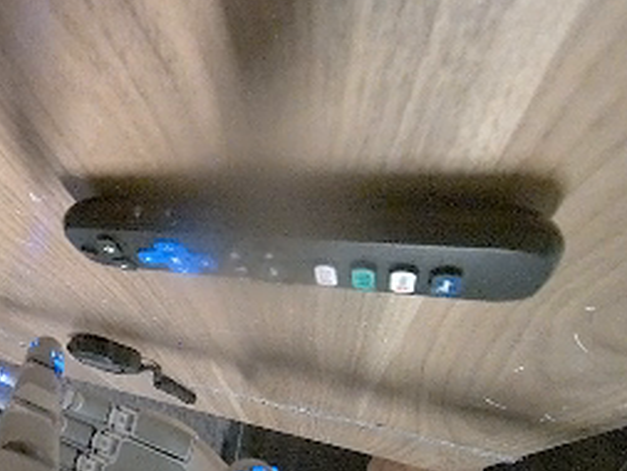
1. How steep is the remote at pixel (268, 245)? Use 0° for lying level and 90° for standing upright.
1 degree
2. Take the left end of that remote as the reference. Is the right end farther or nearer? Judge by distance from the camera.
nearer
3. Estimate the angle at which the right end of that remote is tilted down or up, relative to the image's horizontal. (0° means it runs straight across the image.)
3 degrees down
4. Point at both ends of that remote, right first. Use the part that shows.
(560, 259) and (64, 235)
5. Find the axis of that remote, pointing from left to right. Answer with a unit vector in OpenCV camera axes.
[0.99, 0.06, -0.11]
